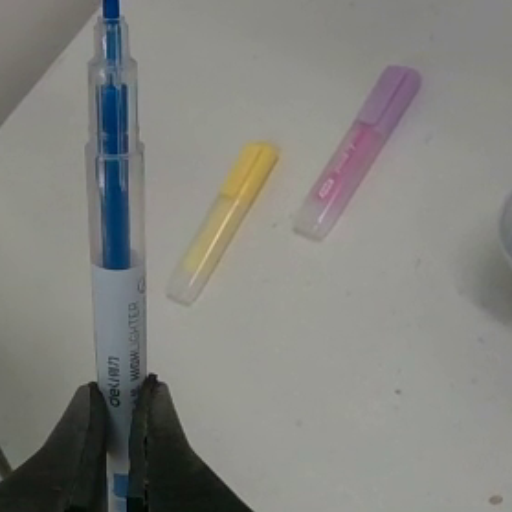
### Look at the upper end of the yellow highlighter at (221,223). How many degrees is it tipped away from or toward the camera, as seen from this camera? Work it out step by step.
Ends: upper (268,142); lower (176,301)
Axis, lower to upper (right, down, forward): x=0.49, y=-0.86, z=0.12
Result: 8 degrees away from the camera

